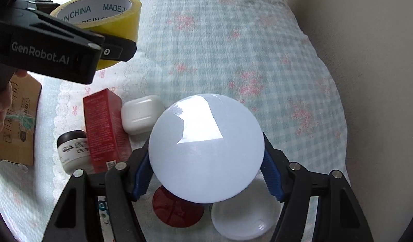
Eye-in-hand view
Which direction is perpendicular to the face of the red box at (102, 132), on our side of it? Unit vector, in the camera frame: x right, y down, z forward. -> x=0.07, y=-0.17, z=-0.98
